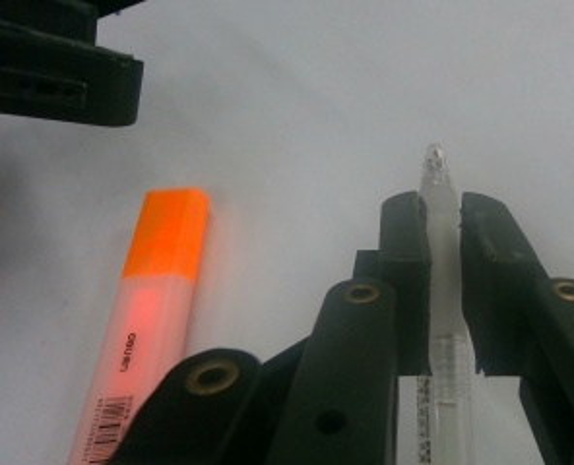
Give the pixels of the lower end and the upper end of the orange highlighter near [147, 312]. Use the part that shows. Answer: [100, 464] and [186, 186]
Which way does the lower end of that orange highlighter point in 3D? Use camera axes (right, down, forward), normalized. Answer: x=-0.12, y=0.85, z=-0.51
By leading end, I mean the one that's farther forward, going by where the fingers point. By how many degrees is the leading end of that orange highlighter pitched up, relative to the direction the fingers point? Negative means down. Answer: 40
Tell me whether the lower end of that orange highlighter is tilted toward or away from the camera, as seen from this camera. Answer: Toward the camera
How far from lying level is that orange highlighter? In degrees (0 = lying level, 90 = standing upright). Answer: 0 degrees
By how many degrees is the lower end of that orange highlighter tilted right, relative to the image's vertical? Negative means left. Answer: -17
